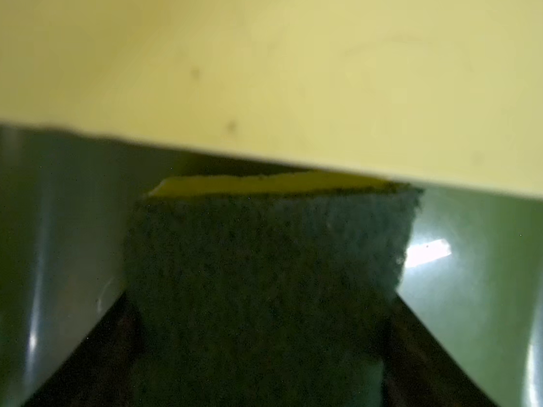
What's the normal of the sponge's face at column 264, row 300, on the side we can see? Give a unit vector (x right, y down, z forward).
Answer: (0.08, 0.40, -0.91)
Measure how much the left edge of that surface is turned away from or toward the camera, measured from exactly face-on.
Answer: 4° toward
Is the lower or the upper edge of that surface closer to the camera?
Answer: Upper
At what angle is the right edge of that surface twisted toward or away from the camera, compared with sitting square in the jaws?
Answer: 2° away
